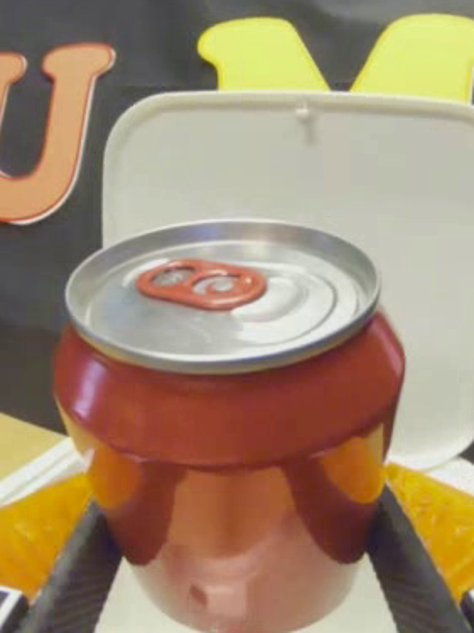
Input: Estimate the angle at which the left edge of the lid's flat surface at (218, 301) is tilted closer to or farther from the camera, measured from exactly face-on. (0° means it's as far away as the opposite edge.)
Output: 7° farther
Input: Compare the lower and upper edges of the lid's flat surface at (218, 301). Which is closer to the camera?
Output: lower
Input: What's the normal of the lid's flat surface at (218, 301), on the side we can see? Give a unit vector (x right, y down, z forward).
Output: [-0.05, -0.79, -0.61]
